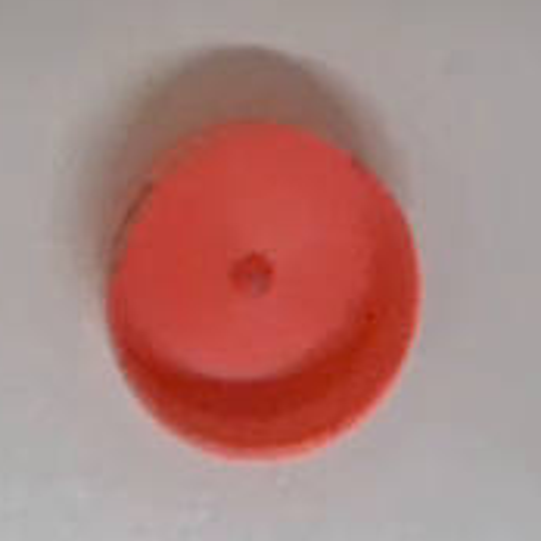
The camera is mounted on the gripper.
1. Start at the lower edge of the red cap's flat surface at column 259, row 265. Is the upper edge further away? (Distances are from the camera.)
No
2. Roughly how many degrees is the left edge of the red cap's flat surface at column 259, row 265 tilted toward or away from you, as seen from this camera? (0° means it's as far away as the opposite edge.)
7 deg toward me
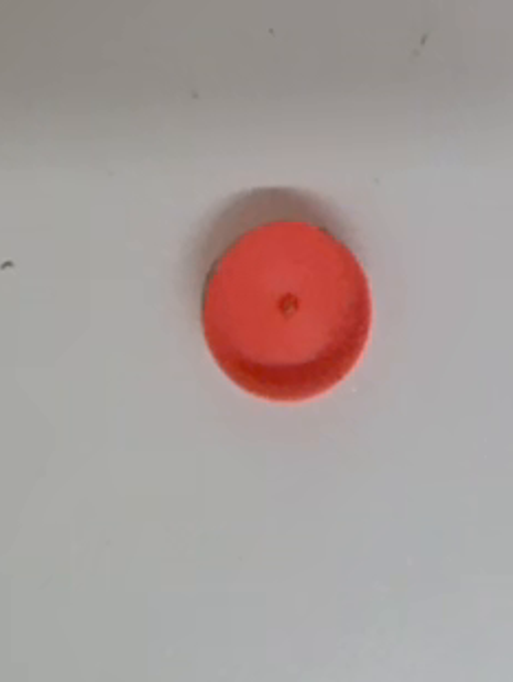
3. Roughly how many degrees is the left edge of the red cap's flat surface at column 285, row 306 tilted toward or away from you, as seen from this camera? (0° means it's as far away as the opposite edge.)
4 deg away from me
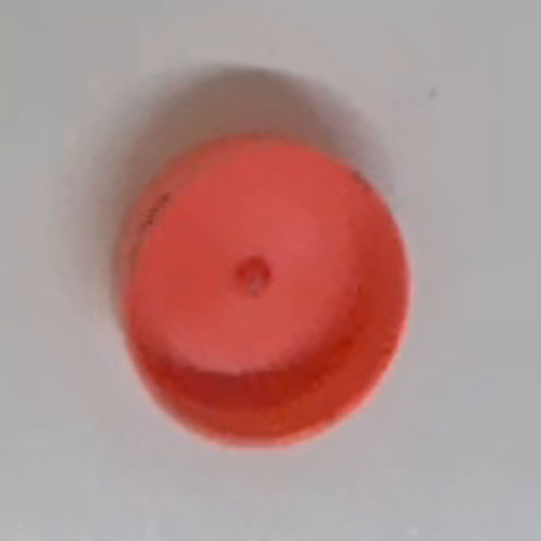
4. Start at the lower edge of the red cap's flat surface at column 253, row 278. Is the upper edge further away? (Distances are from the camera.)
No
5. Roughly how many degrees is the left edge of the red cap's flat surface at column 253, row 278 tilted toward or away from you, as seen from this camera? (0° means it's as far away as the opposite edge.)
13 deg toward me
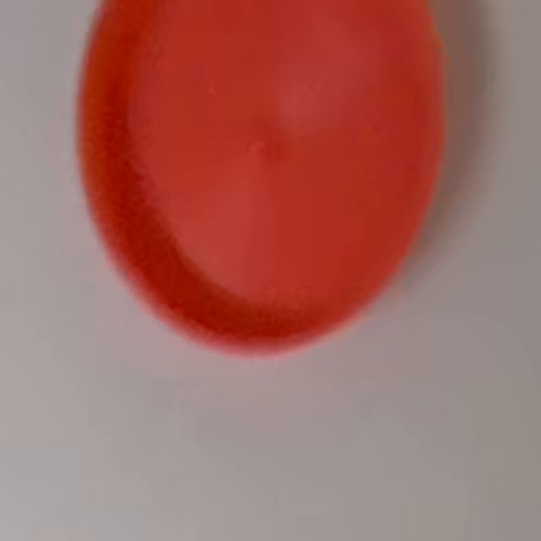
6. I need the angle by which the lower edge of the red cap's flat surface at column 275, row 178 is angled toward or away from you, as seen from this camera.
9 deg toward me
